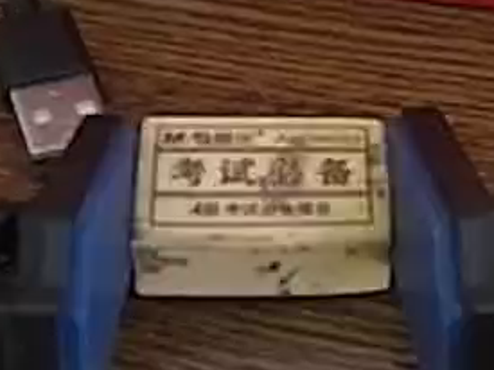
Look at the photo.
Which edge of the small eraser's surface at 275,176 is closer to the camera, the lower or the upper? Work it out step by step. Normal (right, down, forward): [0.00, -0.66, -0.76]
Result: lower
